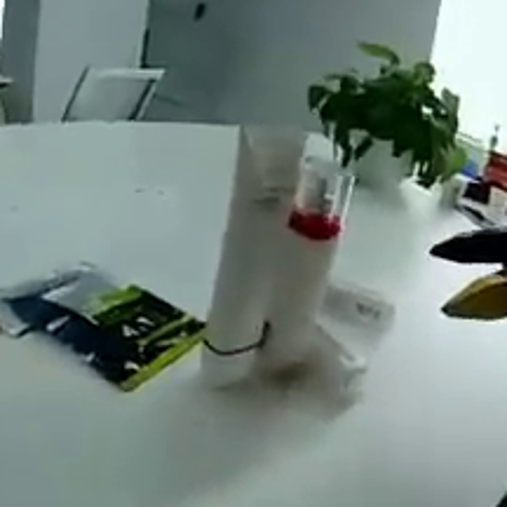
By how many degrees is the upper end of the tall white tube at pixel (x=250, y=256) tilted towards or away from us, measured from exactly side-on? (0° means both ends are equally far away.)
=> Towards by 23°.
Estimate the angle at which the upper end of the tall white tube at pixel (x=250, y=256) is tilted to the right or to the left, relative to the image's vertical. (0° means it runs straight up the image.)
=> Right by 12°.
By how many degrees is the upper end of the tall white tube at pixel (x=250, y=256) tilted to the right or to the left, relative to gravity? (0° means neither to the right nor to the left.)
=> Left by 1°.
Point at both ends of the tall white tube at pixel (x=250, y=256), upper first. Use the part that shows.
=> (x=276, y=126) and (x=219, y=386)
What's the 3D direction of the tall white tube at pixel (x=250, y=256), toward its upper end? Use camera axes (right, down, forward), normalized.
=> x=0.21, y=-0.91, z=-0.36
